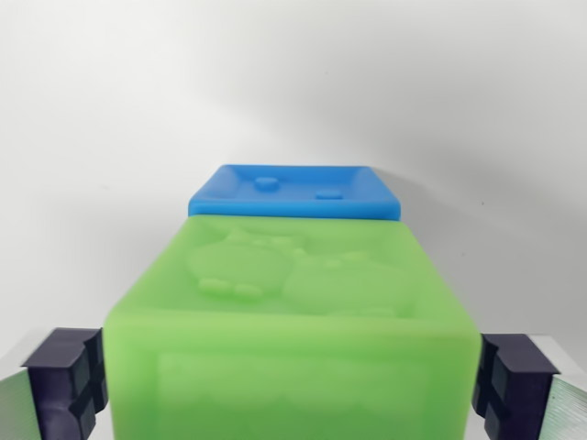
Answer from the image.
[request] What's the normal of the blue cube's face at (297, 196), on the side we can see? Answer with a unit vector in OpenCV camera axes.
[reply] (0.00, -0.96, -0.27)
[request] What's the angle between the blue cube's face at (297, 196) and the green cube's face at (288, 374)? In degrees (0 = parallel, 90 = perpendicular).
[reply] 87°
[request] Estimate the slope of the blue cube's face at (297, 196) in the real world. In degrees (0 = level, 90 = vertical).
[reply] 89°
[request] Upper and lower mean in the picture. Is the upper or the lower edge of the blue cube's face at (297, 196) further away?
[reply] upper
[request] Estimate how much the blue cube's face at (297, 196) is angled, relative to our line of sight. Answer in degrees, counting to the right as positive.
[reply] 0
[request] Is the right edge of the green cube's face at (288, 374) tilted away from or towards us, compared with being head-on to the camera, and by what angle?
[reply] towards by 1°
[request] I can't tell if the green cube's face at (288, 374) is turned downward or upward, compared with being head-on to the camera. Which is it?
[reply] down
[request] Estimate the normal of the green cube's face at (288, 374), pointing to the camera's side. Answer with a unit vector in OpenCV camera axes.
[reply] (0.00, 0.32, -0.95)
